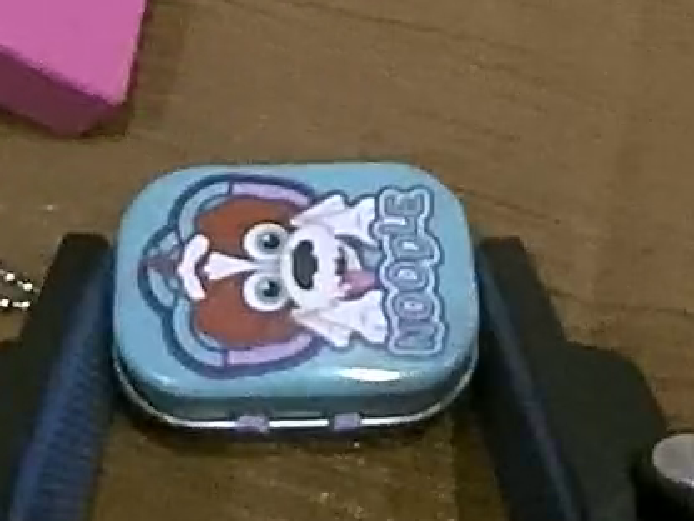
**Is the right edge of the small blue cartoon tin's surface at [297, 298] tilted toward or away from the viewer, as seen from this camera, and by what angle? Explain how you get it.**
Normal (right, down, forward): [0.04, -0.37, -0.93]
Result: 0°

